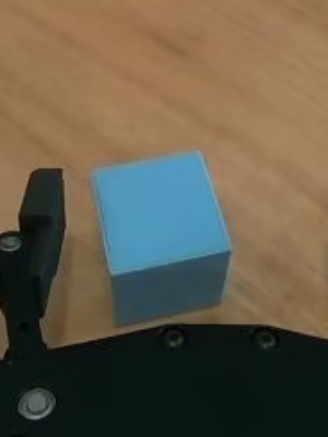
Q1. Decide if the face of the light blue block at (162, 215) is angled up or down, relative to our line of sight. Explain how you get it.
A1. Normal (right, down, forward): [0.03, -0.50, -0.87]
Result: Up

